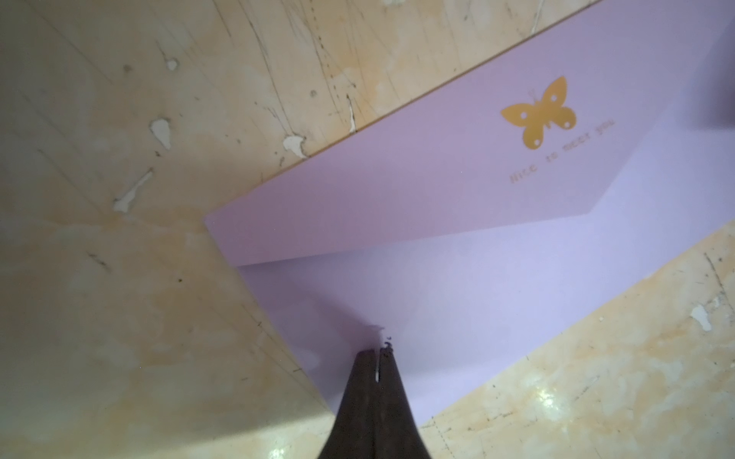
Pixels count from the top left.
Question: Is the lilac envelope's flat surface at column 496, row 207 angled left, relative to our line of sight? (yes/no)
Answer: no

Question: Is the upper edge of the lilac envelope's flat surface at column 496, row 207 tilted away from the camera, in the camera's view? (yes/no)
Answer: no

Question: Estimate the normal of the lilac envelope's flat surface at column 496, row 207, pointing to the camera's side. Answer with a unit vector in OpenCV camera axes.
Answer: x=0.18, y=0.24, z=-0.95

